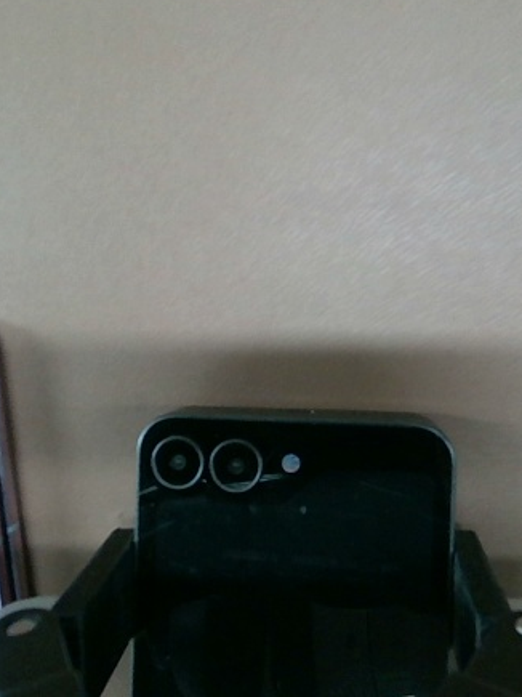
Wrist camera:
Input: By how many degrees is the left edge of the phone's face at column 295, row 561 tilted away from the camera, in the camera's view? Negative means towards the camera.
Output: 7
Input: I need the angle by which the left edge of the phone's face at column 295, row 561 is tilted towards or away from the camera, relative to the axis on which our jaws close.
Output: 3 degrees away from the camera.
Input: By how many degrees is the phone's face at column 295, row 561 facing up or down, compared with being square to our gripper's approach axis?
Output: 5 degrees up.
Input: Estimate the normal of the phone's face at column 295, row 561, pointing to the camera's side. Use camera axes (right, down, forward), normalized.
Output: x=-0.16, y=0.05, z=-0.99
